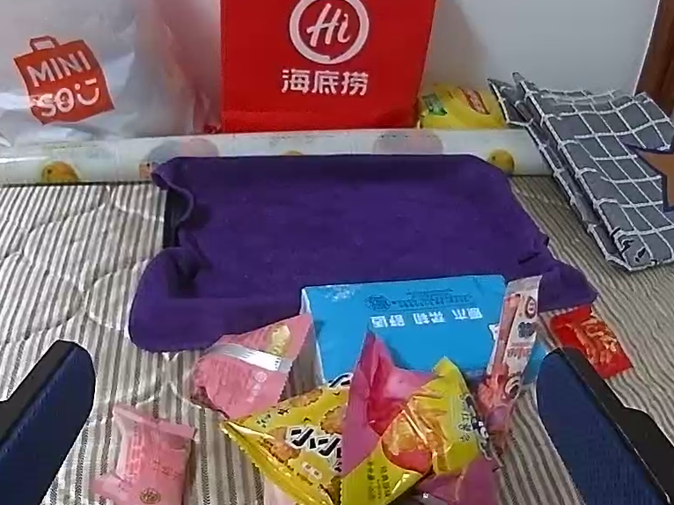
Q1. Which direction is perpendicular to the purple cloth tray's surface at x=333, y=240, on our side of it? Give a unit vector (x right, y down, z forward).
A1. [0.11, -0.75, -0.65]

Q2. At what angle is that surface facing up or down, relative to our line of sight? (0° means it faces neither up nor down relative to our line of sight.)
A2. up by 51 degrees

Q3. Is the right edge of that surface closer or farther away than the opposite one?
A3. farther away

